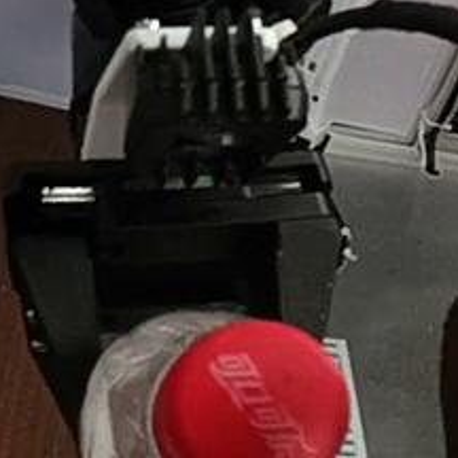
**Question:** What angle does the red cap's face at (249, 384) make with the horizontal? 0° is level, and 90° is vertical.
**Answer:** 27°

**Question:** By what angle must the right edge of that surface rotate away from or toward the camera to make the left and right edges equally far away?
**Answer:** turn it 7° toward the camera

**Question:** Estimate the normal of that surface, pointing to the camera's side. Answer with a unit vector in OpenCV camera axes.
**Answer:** [0.09, -0.34, -0.94]

